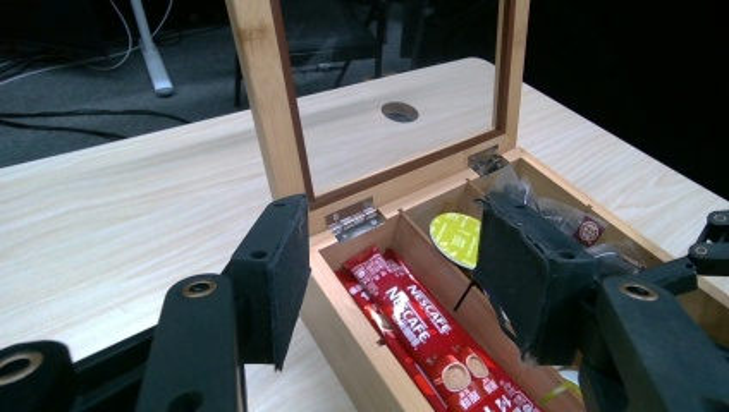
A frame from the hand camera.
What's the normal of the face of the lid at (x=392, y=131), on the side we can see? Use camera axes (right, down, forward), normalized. (0.58, 0.25, -0.77)
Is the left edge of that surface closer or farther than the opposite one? Closer.
